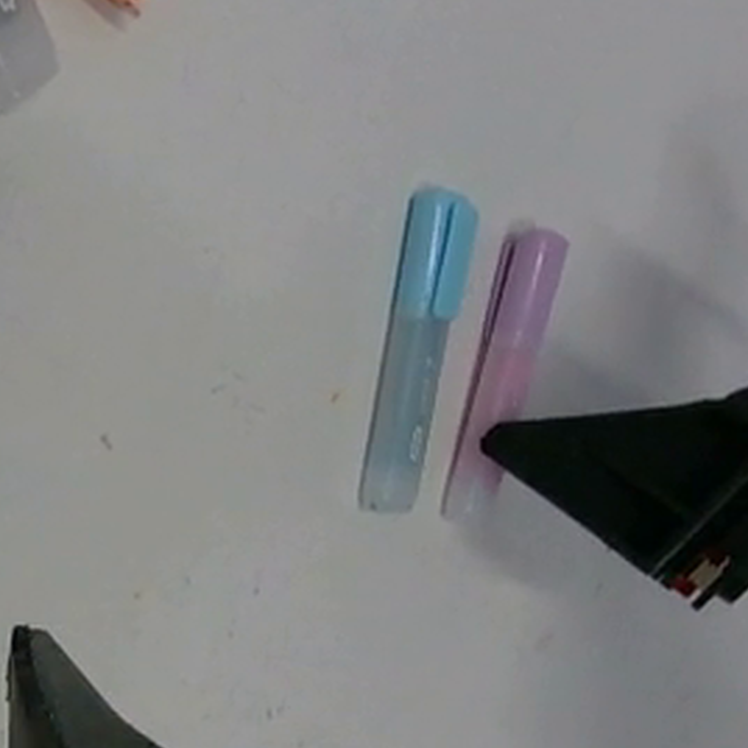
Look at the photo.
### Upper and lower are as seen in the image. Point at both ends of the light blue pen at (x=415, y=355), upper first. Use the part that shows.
(x=452, y=189) and (x=380, y=511)

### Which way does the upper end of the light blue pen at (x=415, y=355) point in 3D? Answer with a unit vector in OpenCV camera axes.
x=0.18, y=-0.98, z=-0.04

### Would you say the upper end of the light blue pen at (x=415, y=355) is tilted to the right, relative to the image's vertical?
yep

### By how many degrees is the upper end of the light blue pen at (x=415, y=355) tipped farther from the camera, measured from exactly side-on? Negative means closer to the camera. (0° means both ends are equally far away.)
-1

